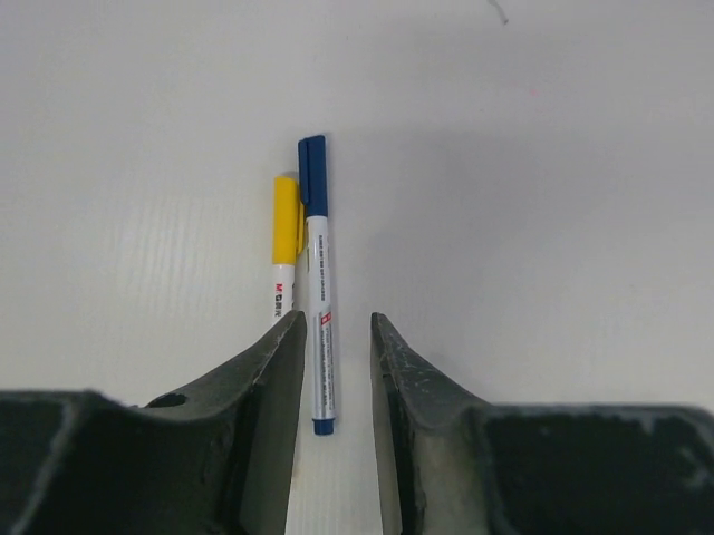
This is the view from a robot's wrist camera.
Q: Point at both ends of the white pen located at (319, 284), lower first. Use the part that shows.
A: (325, 435) and (313, 136)
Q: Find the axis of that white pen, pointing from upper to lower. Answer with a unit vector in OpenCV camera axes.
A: [0.04, 1.00, -0.07]
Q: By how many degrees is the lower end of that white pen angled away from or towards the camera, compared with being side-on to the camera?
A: 2° towards
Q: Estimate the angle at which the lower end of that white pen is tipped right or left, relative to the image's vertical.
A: 2° right
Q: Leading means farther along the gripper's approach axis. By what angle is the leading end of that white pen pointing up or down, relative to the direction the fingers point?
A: 36° up
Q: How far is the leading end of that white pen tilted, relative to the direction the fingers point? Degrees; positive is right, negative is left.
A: -3
